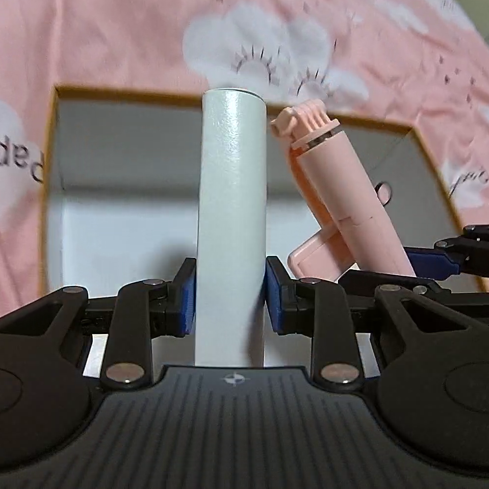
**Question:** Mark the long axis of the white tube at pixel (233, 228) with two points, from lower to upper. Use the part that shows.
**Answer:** (229, 367) and (236, 90)

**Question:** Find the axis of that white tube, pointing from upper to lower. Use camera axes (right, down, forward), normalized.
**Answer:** x=-0.02, y=0.99, z=-0.11

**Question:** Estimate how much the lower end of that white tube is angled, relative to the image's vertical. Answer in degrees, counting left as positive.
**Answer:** 1

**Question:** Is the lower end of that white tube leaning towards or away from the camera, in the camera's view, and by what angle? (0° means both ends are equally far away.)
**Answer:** 10° towards.

